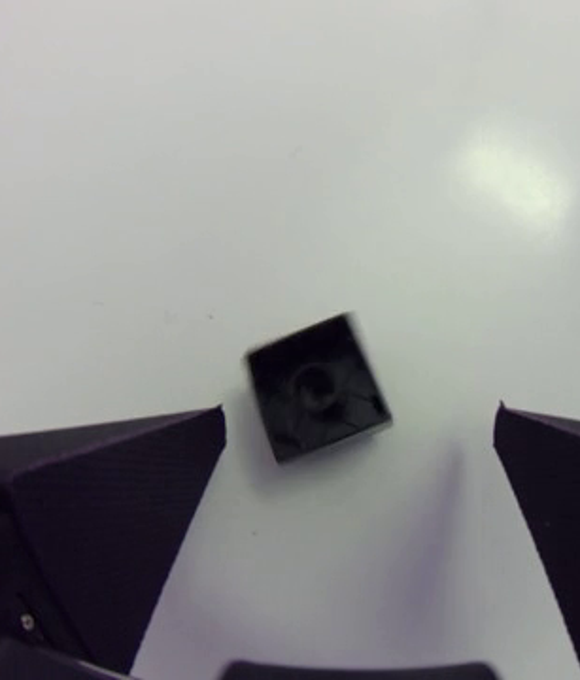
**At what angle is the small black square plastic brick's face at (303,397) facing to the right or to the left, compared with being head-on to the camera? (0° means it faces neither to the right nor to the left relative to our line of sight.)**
9° left.

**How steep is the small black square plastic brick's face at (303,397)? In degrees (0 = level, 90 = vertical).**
1°.

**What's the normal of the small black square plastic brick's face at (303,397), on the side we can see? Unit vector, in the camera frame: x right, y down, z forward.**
x=-0.19, y=-0.12, z=-0.97

